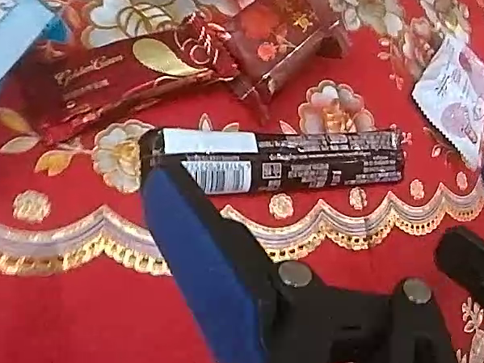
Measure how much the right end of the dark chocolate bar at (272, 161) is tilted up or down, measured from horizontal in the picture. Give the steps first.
Ends: right (404, 162); left (137, 154)
Result: 2 deg down
